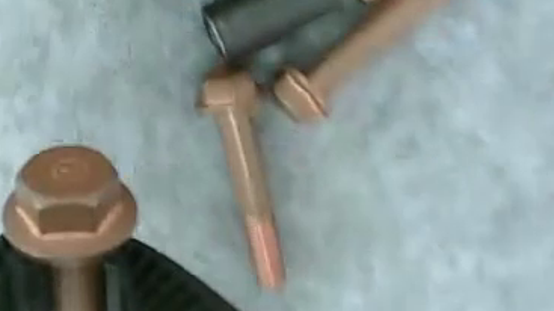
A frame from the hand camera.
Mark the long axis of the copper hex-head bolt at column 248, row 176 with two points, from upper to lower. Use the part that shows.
column 224, row 67 and column 274, row 288
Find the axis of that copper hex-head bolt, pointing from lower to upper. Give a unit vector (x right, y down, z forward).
(-0.16, -0.85, -0.51)
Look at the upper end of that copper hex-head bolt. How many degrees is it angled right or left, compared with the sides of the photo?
left by 13°
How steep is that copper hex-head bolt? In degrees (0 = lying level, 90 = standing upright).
6°
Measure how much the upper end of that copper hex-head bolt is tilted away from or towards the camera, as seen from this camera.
towards by 33°
